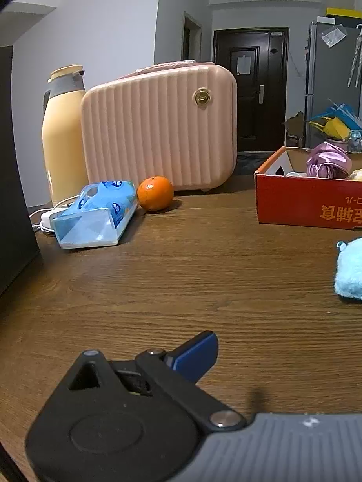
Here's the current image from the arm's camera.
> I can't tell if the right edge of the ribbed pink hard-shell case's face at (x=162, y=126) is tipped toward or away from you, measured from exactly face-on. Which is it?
Toward me.
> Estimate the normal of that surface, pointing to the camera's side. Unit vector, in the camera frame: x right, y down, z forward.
[-0.24, 0.46, -0.85]
